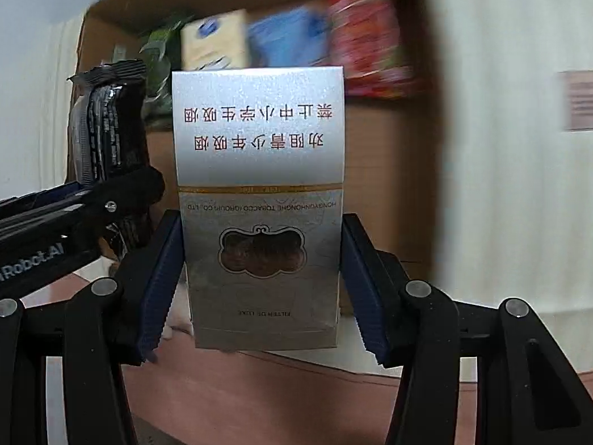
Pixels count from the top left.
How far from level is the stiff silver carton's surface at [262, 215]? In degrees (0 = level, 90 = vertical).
27 degrees.

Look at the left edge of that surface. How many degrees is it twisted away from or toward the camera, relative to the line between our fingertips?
4 degrees away.

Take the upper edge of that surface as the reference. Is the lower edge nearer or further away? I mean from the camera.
Further away.

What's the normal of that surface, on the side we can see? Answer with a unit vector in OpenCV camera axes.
[0.04, 0.33, -0.94]

